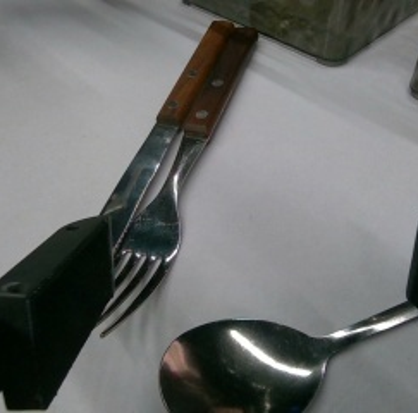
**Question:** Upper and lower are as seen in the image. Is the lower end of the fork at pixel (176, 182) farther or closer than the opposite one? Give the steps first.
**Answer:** Ends: lower (109, 339); upper (244, 24)
Axis, upper to lower (right, down, forward): x=-0.29, y=0.81, z=-0.51
Result: closer

